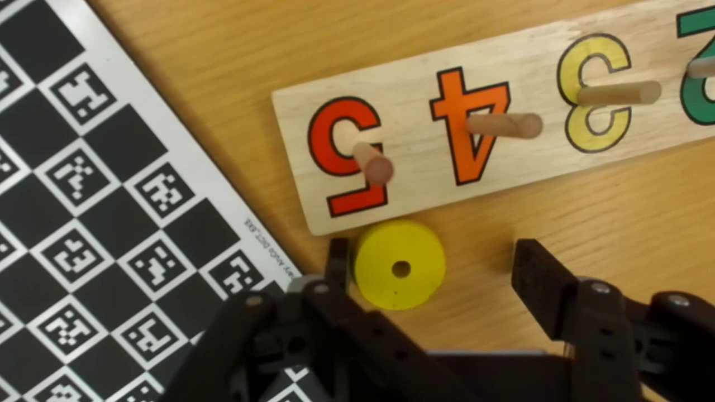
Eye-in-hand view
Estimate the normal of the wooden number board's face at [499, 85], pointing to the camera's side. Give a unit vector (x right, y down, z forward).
[0.08, 0.23, -0.97]
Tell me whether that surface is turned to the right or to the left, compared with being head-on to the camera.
right
